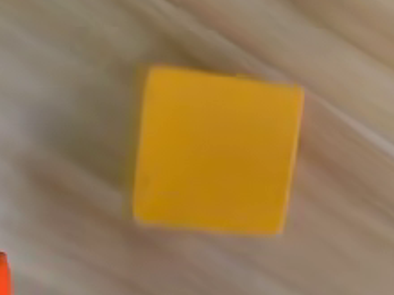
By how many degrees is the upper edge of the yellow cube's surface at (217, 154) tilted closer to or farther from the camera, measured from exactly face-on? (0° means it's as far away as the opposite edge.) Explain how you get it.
Normal (right, down, forward): (0.17, 0.15, -0.97)
Result: Closer by 9 degrees

